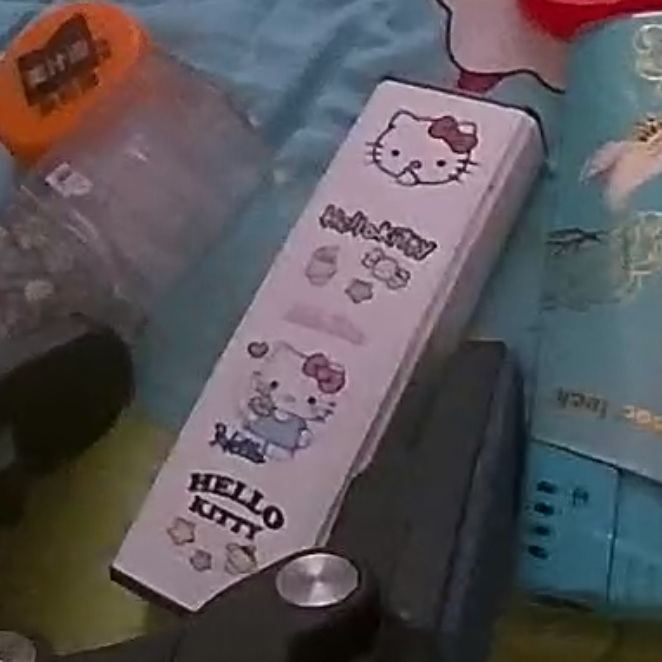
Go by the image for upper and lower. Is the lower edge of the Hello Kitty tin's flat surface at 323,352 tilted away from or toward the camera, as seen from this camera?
Toward.
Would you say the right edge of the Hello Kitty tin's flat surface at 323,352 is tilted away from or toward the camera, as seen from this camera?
Toward.
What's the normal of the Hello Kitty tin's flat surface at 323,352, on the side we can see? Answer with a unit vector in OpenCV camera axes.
[-0.30, -0.43, -0.85]
